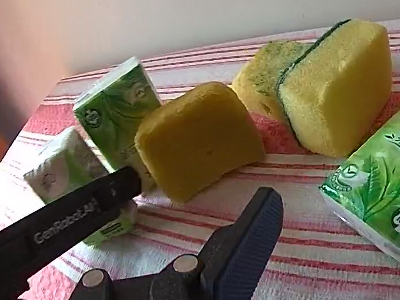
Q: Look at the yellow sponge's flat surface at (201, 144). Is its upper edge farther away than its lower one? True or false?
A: false
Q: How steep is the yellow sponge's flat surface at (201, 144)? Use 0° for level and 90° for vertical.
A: 75°
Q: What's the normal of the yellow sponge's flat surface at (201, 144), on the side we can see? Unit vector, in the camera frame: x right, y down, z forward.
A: (0.03, 0.40, -0.92)
